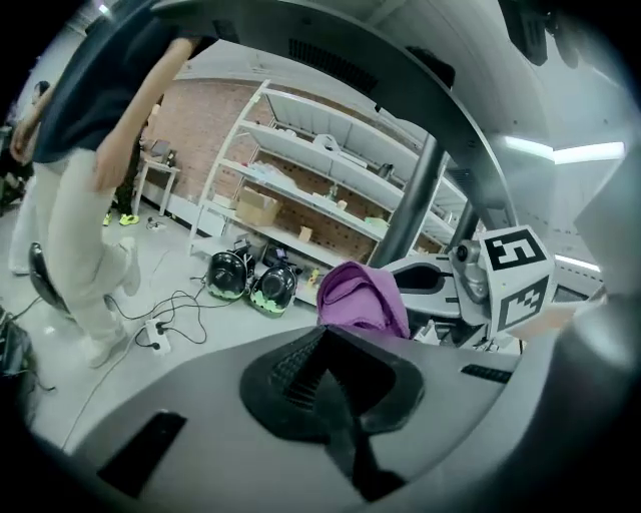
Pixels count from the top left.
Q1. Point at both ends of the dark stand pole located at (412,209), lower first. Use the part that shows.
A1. (382,272) and (437,138)

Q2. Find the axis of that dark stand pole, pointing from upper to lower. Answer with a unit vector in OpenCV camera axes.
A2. (-0.41, 0.89, 0.19)

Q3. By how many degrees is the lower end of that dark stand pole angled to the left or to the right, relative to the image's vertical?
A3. to the left by 22 degrees

